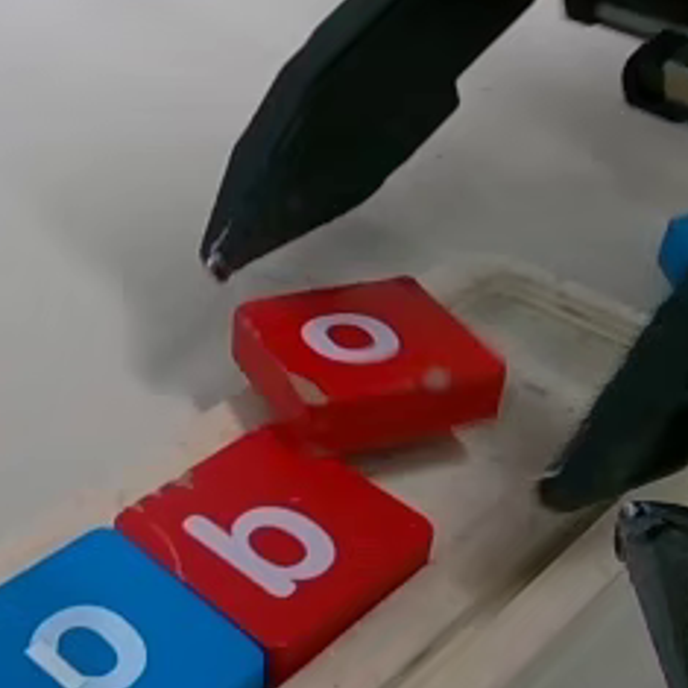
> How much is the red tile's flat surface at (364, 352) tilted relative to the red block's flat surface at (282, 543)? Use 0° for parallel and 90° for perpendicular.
1 deg
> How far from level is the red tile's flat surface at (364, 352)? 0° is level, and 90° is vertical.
2 deg
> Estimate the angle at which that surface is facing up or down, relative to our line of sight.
55 deg up
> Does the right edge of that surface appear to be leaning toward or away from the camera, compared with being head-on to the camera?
away
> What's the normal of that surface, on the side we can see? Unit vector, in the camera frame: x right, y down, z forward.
x=0.13, y=-0.81, z=-0.57
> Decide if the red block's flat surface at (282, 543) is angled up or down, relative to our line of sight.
up
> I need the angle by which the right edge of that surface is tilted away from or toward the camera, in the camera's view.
7 deg away
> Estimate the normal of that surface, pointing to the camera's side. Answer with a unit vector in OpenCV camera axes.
x=0.10, y=-0.81, z=-0.57
